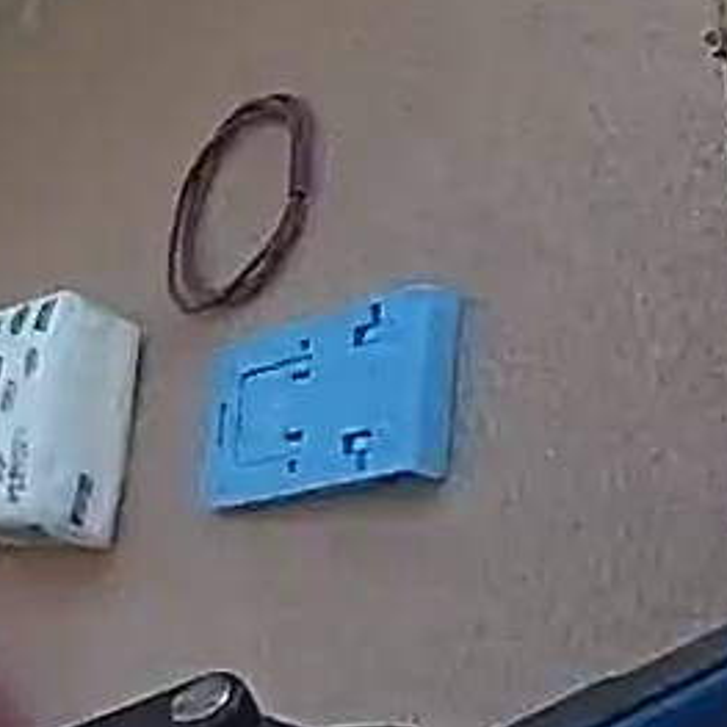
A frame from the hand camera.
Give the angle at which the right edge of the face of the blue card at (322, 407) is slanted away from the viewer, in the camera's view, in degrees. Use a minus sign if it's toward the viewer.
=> -56
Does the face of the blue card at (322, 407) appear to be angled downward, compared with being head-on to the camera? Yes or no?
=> No.
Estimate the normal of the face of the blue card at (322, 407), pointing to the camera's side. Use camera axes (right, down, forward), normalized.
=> x=-0.79, y=-0.27, z=-0.55
